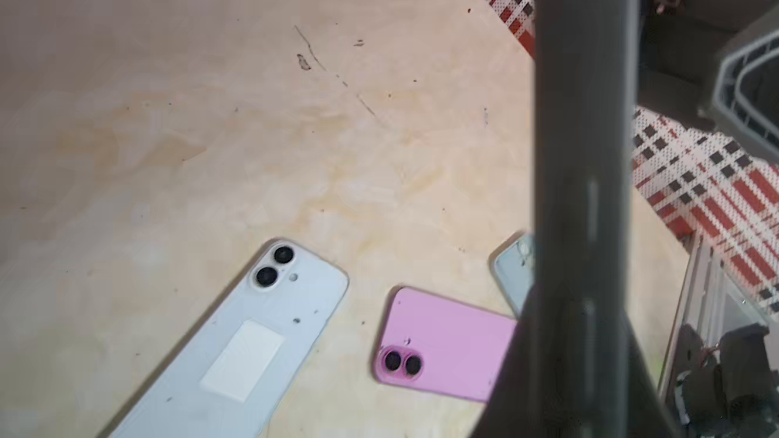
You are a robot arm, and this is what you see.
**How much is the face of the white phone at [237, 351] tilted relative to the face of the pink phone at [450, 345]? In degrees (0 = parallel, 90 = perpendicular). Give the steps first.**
Normal (right, down, forward): [0.35, -0.38, -0.86]
Other normal: [0.35, -0.39, -0.85]
Result: 1°

